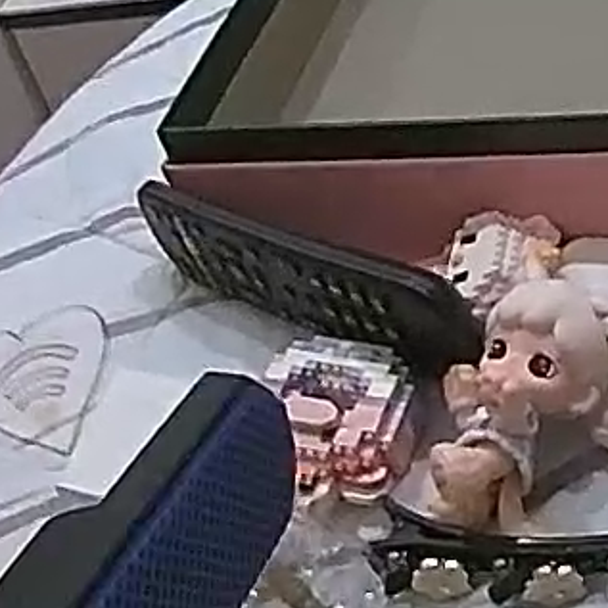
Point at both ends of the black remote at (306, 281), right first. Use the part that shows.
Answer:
(484, 339) and (132, 216)
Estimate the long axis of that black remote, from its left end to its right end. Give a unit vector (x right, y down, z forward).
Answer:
[0.69, 0.24, -0.69]
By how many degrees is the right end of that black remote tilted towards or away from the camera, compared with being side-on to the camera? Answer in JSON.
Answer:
{"direction": "towards", "degrees": 45}
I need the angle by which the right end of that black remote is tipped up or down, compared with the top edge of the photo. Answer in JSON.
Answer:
{"direction": "down", "degrees": 19}
